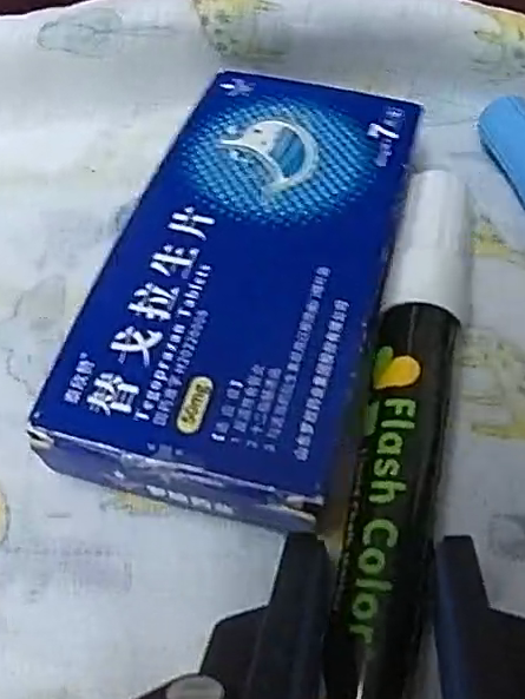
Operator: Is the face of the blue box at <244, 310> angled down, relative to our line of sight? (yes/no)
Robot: no
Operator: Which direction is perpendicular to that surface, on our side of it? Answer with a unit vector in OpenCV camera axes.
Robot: x=-0.04, y=-0.54, z=-0.84
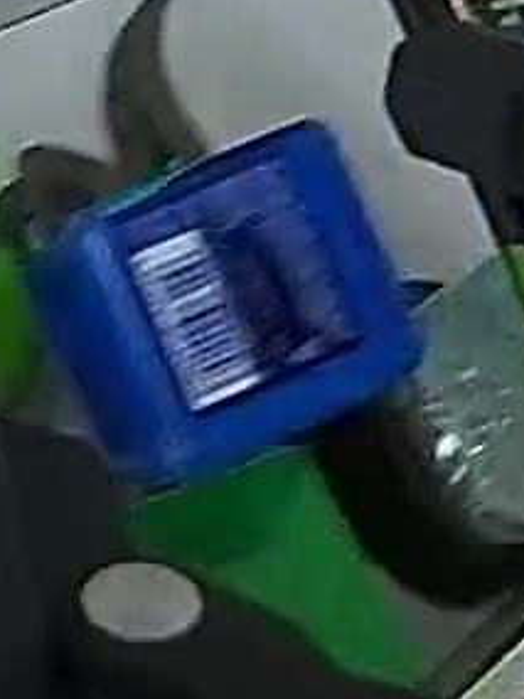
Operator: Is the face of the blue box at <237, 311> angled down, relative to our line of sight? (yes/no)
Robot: no
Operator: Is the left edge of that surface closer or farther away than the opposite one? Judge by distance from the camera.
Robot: closer
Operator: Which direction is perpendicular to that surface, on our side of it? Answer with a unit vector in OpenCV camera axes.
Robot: x=0.33, y=-0.14, z=-0.93
